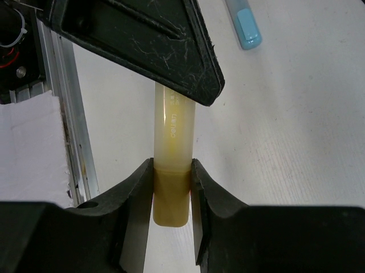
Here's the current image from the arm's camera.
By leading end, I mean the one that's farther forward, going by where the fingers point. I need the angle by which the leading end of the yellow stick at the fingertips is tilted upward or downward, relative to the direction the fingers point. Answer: 50° up
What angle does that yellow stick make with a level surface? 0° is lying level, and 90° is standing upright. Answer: 16°
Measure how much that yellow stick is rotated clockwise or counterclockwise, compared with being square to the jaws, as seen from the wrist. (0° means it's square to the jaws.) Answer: 3° CW
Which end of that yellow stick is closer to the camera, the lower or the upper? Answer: upper
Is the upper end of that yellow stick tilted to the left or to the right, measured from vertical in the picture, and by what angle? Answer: 2° right
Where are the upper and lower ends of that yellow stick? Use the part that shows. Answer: (175, 83) and (168, 227)
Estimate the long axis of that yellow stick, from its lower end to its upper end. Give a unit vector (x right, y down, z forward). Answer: (0.05, -0.98, -0.18)
